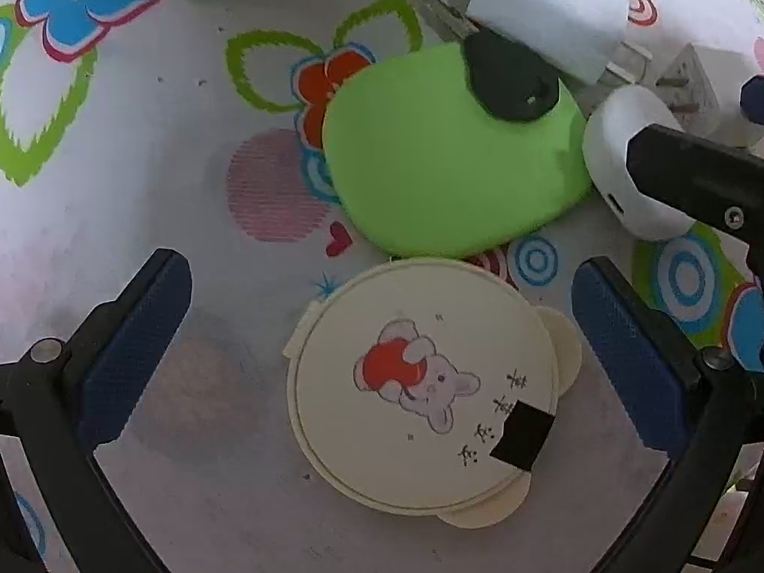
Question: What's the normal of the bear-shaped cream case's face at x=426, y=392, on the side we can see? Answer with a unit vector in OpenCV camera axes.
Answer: x=0.08, y=-0.19, z=-0.98

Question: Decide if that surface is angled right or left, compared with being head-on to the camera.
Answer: Right.

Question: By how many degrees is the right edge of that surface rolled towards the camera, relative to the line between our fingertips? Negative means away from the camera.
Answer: -3

